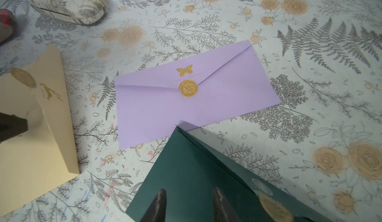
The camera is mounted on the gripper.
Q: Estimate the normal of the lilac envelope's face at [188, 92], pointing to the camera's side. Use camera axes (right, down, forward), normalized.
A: (-0.07, -0.40, -0.92)
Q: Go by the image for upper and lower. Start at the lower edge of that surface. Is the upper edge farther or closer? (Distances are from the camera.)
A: farther
